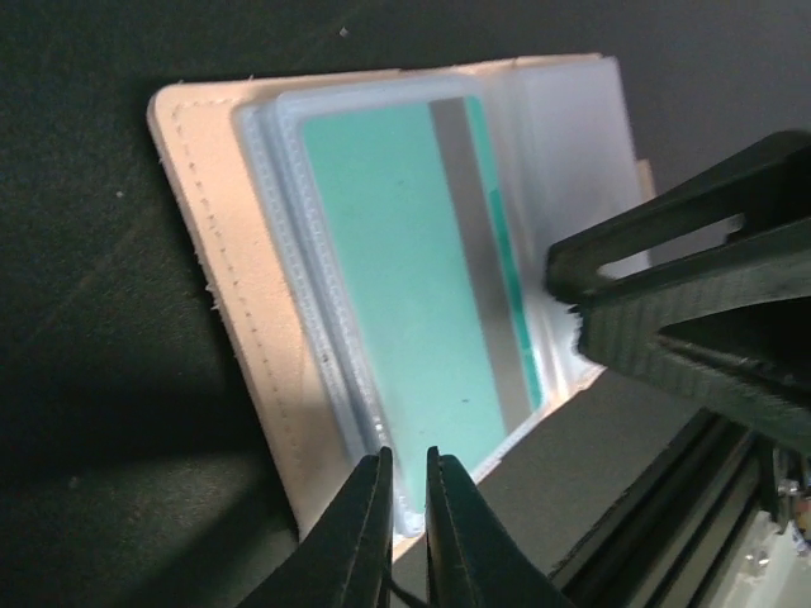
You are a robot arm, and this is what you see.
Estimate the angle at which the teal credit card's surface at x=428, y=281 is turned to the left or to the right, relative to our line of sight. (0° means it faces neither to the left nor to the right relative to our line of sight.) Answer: to the right by 45 degrees
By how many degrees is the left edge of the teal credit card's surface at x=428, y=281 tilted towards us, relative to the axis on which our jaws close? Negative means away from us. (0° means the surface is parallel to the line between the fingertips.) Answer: 43
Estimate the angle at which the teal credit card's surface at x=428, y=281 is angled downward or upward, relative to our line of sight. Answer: upward by 2 degrees
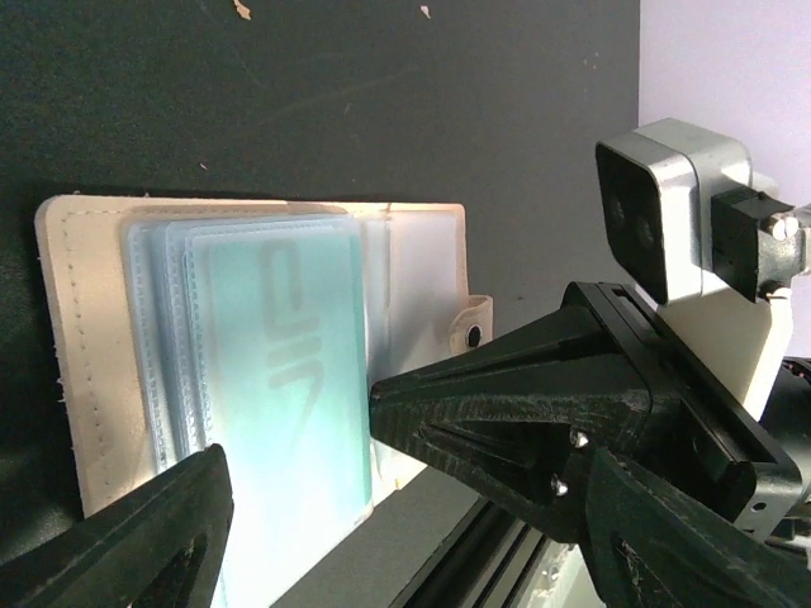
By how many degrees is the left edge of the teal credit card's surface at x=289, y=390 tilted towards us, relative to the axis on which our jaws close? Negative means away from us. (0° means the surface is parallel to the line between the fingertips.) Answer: 58
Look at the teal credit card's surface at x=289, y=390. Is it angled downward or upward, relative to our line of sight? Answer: downward
